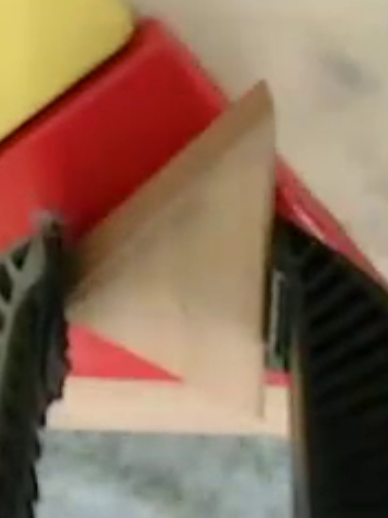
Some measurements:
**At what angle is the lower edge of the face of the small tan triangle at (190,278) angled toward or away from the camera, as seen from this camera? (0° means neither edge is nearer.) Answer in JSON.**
{"direction": "away", "degrees": 40}

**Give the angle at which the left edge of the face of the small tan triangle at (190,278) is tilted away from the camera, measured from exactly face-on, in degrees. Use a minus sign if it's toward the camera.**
6

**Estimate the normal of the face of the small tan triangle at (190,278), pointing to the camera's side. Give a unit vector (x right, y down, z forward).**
x=-0.08, y=0.62, z=-0.78

